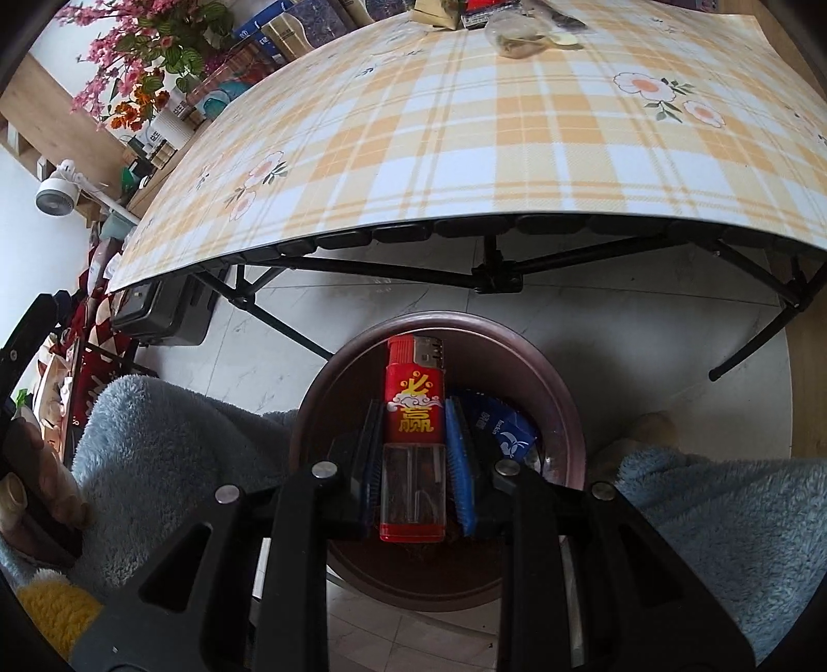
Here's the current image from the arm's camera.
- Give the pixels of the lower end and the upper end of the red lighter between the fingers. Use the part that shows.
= column 415, row 542 and column 415, row 334
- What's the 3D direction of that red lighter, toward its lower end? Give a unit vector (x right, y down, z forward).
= [0.00, 0.90, -0.44]
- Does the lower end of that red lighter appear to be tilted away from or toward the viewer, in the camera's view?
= toward the viewer
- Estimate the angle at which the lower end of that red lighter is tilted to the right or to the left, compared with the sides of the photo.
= 0 deg
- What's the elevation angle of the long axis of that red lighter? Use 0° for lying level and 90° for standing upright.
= 3 deg
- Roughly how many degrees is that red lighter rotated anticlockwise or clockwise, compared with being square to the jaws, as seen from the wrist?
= 0 deg
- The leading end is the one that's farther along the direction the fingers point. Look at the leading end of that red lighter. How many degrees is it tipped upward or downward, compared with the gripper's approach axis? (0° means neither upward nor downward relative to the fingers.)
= 48 deg upward
